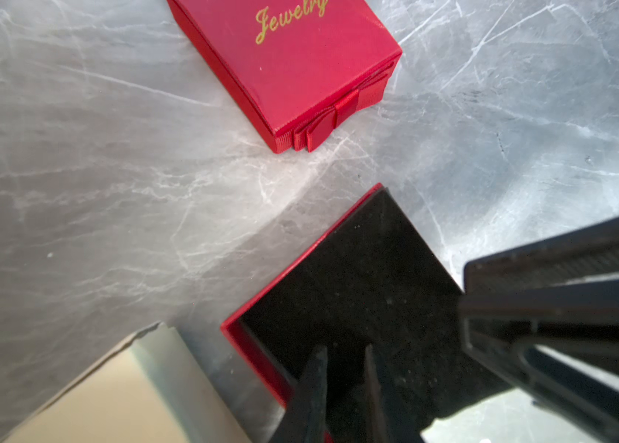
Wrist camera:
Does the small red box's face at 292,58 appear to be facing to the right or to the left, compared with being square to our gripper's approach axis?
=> right
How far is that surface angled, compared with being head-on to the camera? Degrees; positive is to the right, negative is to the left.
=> 4
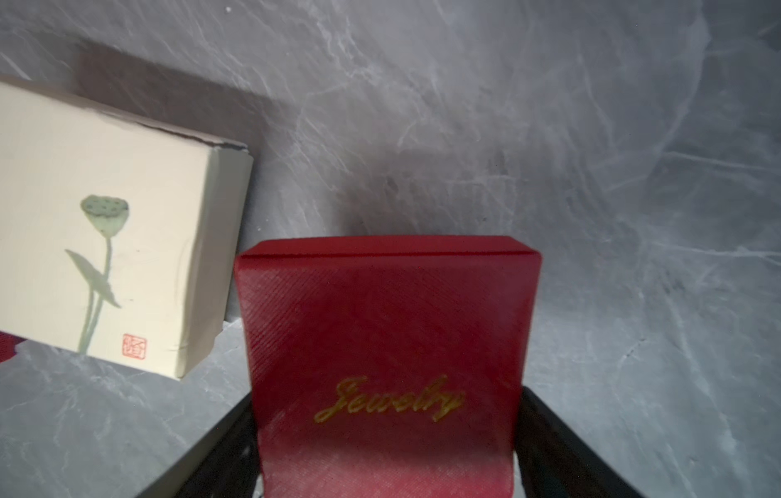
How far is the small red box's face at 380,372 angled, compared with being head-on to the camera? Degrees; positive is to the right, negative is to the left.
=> 0
